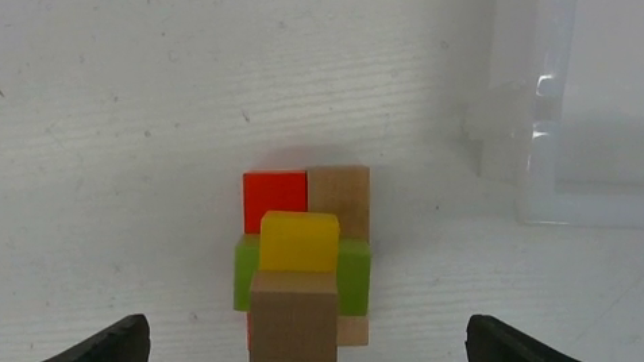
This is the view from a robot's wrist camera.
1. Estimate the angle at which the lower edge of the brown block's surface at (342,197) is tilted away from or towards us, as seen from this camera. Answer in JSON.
{"direction": "away", "degrees": 3}
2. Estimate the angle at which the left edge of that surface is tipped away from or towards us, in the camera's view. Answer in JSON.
{"direction": "towards", "degrees": 3}
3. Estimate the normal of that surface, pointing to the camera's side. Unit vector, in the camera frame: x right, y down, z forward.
x=0.02, y=0.03, z=-1.00
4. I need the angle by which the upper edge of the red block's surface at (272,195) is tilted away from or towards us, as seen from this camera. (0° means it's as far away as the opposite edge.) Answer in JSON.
{"direction": "towards", "degrees": 3}
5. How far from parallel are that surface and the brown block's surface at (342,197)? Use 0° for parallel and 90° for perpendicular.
1 degree
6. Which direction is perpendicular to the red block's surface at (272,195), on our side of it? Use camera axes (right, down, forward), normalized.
x=0.03, y=0.03, z=-1.00
